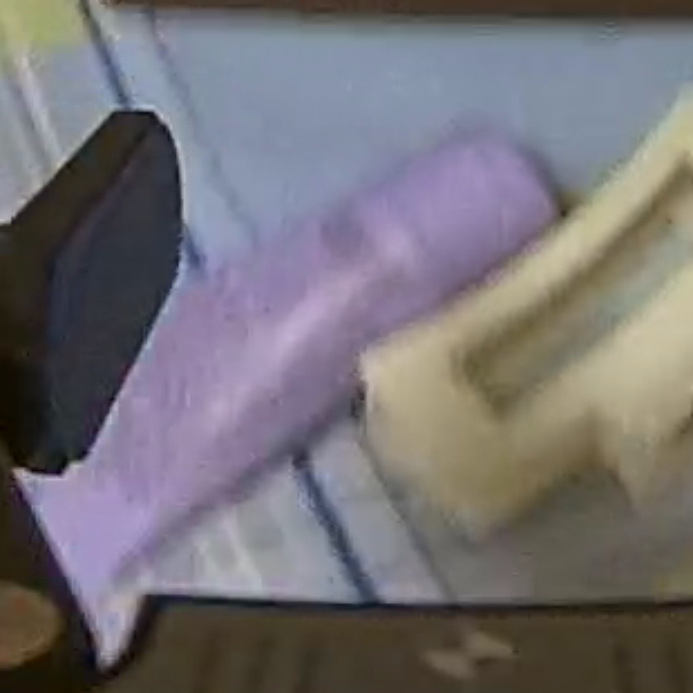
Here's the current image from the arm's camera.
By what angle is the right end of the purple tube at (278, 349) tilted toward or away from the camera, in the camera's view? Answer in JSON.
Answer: {"direction": "toward", "degrees": 7}
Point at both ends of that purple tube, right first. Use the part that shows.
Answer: (509, 137) and (43, 553)
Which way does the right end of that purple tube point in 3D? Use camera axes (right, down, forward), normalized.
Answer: x=0.73, y=-0.68, z=-0.08
